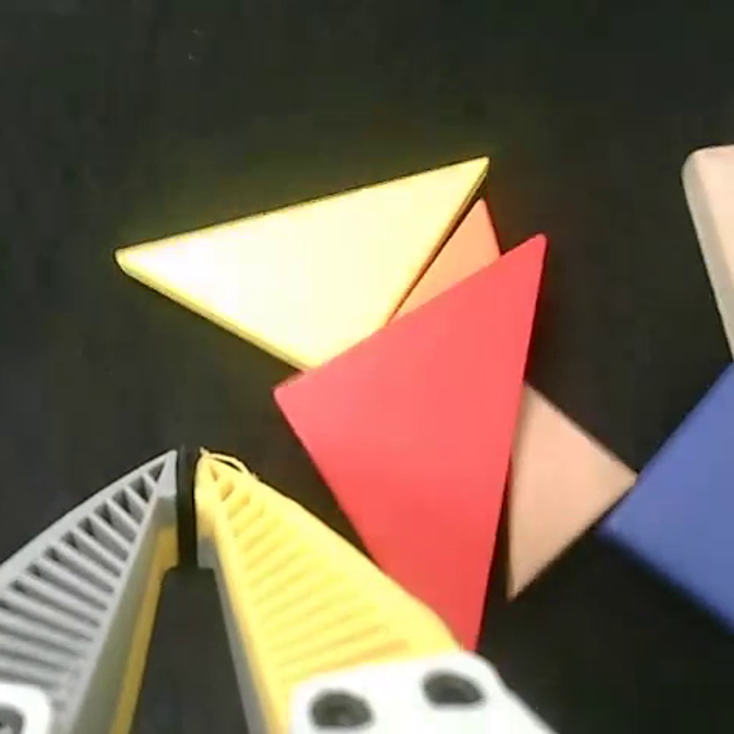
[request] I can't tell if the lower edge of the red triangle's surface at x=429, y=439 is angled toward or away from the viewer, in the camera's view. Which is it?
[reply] Toward
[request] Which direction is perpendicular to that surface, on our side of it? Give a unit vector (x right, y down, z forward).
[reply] [0.01, -0.32, -0.95]
